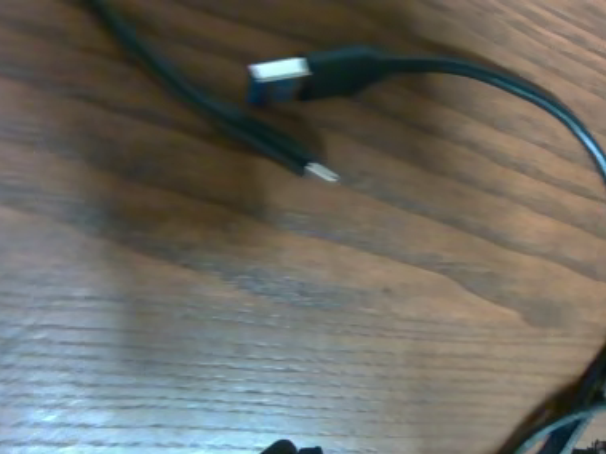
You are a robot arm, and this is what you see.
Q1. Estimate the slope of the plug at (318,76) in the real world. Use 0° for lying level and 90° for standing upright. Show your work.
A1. Ends: right (387,64); left (246,88)
Axis, left to right (right, down, forward): x=0.92, y=-0.30, z=0.26
Up: x=0.17, y=0.06, z=-0.98
Result: 7 deg

